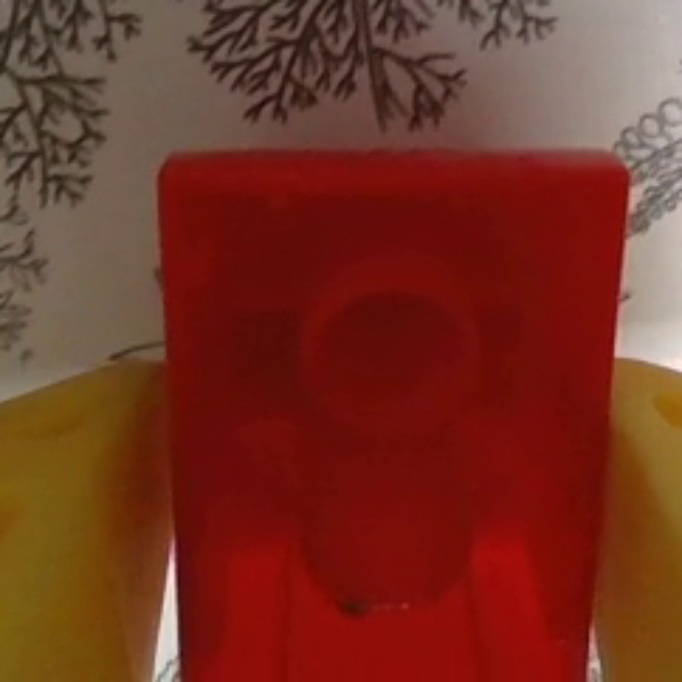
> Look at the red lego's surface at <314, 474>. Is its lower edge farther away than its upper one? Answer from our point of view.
yes
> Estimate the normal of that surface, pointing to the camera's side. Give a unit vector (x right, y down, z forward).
x=-0.02, y=0.49, z=-0.87
